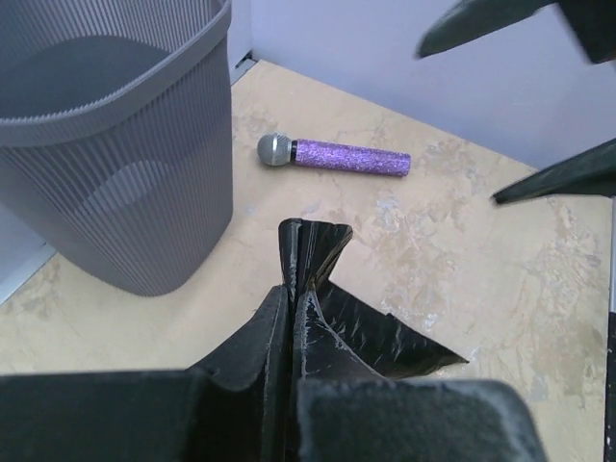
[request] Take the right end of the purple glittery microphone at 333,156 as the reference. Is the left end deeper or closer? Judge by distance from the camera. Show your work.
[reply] Ends: left 257,146; right 409,166
Axis, right to left (right, down, forward): x=-0.99, y=-0.10, z=-0.11
Result: closer
